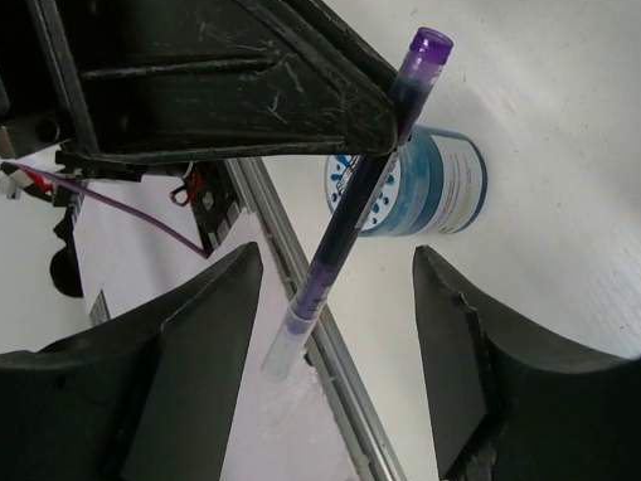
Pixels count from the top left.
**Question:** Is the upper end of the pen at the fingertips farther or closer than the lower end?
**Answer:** closer

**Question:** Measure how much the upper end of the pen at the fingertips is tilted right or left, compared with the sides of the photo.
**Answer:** right by 27 deg

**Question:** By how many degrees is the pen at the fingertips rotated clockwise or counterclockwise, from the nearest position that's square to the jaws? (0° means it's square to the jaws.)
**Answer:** clockwise by 23 deg

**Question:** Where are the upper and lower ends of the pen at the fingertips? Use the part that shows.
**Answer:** (443, 34) and (270, 378)

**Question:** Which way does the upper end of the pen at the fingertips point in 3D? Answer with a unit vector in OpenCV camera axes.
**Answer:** [0.35, -0.73, -0.59]

